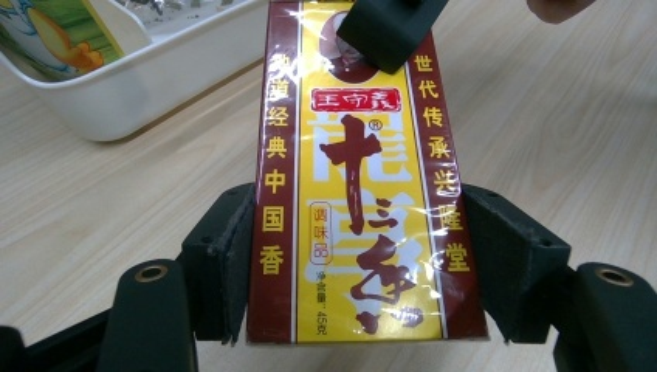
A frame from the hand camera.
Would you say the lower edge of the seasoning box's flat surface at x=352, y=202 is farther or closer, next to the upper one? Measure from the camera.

Closer

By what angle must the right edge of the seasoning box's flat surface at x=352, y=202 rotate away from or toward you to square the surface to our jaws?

Turn it toward me by 3 deg

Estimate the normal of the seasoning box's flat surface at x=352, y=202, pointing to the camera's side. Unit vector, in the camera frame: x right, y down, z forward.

[0.05, -0.38, -0.92]

